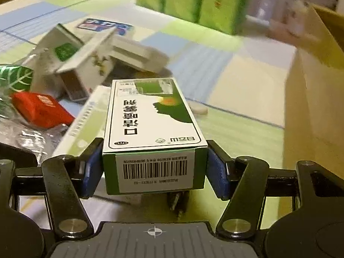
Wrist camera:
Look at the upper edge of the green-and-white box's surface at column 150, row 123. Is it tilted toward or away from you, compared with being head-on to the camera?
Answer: away from me
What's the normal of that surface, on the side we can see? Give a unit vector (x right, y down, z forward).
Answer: (0.03, -0.82, -0.58)
